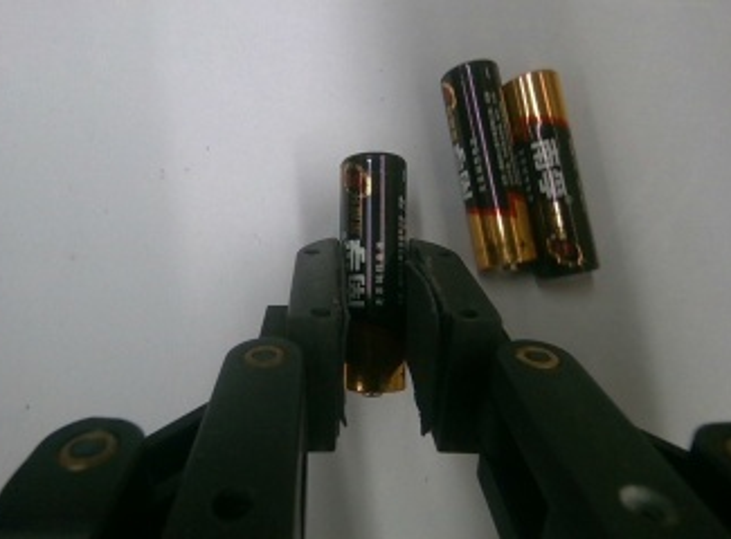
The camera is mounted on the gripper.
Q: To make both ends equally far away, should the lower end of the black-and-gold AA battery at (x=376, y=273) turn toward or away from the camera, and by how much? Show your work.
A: Ends: lower (x=381, y=394); upper (x=371, y=153)
Axis, upper to lower (right, down, forward): x=0.04, y=0.99, z=0.13
Result: Turn it 8° toward the camera.
